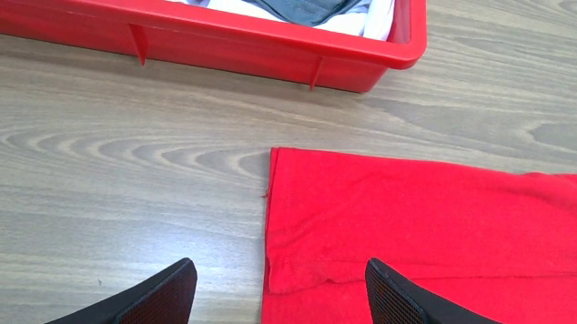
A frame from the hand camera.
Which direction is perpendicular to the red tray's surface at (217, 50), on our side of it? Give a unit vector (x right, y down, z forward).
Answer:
x=-0.10, y=0.97, z=-0.23
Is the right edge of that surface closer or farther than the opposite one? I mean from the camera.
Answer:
Closer.
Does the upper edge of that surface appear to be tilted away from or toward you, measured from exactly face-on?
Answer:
Toward.
